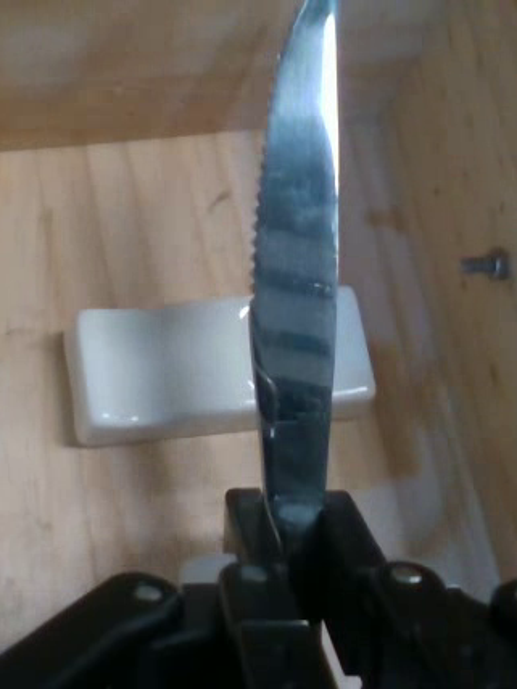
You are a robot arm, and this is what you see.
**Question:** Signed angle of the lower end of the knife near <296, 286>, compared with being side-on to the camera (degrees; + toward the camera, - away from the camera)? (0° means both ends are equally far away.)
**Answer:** -3

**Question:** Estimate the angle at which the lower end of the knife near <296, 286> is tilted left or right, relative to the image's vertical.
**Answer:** 2° left

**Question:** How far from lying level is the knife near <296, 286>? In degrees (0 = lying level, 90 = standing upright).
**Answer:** 28°

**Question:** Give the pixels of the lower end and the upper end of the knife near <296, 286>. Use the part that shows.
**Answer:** <288, 553> and <306, 0>

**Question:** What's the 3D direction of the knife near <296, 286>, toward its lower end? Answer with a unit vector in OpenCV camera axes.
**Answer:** [-0.02, 0.99, 0.11]

